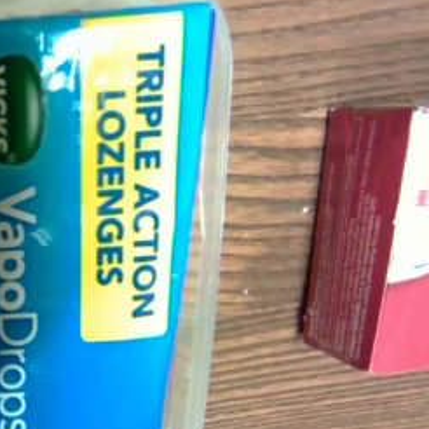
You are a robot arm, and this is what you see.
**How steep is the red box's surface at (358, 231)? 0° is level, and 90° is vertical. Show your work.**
Normal (right, down, forward): (-0.79, 0.08, -0.60)
Up: (0.58, 0.23, -0.78)
Result: 89°.

